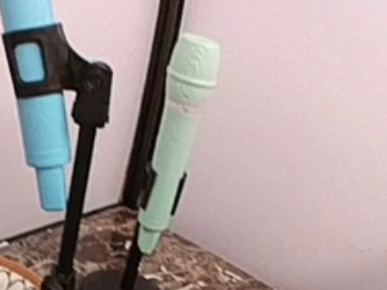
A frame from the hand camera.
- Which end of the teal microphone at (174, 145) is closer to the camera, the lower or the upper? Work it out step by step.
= Ends: upper (198, 35); lower (147, 254)
Axis, lower to upper (right, down, forward): [0.25, -0.89, -0.39]
Result: Upper
